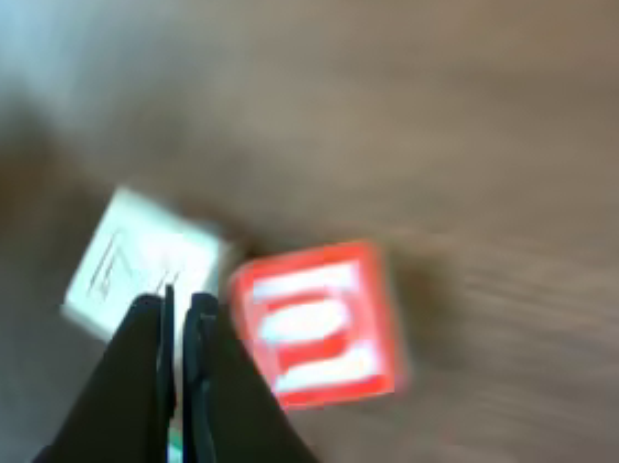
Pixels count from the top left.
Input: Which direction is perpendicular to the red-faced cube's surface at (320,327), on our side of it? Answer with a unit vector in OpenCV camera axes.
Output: x=-0.16, y=0.01, z=-0.99
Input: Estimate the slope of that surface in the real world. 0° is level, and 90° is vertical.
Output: 2 degrees
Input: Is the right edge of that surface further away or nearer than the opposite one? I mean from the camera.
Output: nearer
